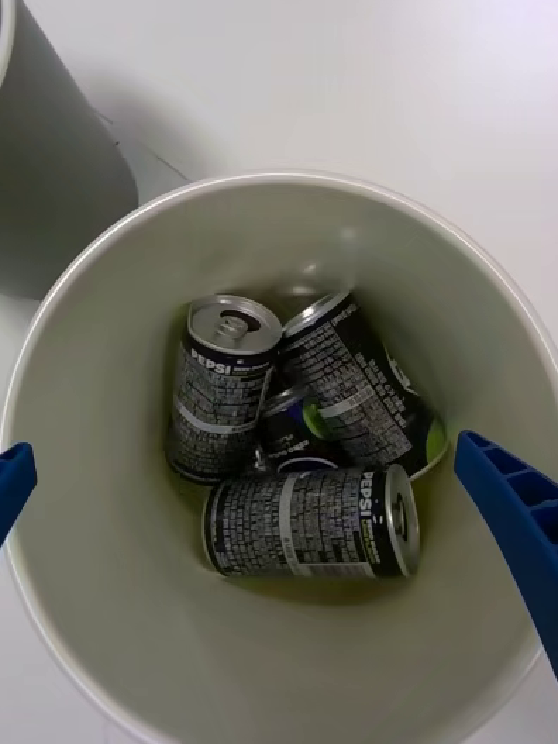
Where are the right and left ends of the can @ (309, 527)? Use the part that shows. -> (419, 527) and (203, 526)
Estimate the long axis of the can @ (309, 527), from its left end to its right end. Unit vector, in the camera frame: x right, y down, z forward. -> x=0.90, y=-0.12, z=-0.42
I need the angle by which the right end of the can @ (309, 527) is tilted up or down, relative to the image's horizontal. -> 0 deg
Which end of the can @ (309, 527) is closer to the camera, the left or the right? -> Right
